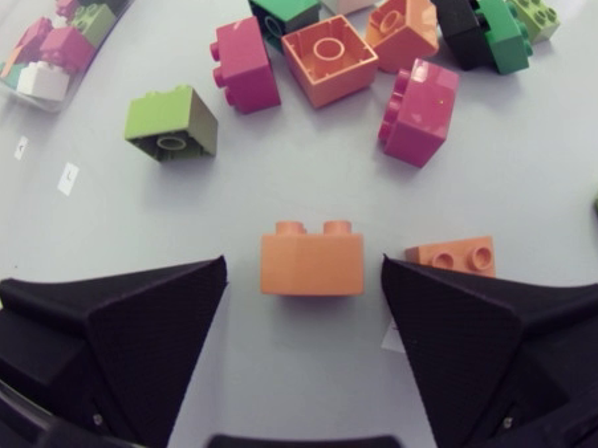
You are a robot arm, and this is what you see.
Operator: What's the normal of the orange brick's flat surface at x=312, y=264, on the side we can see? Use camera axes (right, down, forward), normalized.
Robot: x=-0.10, y=-0.15, z=-0.98
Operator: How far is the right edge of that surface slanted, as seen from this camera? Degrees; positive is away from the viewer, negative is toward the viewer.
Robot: -3
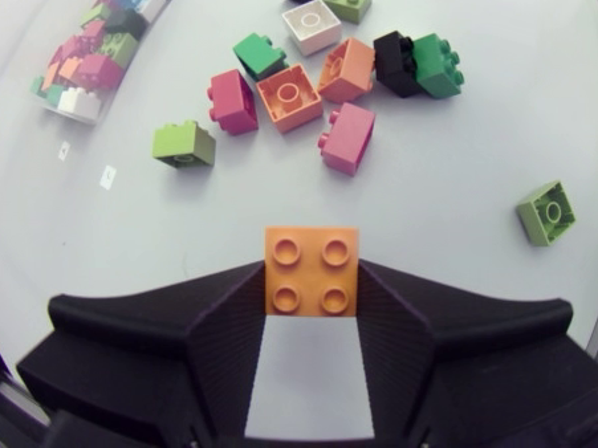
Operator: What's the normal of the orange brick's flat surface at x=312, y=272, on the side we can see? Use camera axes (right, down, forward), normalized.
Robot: x=-0.07, y=-0.25, z=-0.97
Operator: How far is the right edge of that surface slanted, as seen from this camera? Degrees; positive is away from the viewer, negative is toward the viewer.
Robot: -2
